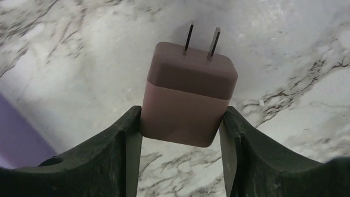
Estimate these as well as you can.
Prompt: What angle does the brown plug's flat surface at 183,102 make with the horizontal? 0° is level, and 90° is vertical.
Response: 3 degrees

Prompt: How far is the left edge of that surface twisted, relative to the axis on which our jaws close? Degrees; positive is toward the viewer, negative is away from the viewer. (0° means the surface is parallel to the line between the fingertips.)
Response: 3

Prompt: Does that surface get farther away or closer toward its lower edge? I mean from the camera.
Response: farther away

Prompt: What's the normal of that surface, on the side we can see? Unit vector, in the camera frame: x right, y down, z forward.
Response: x=-0.01, y=0.48, z=-0.87

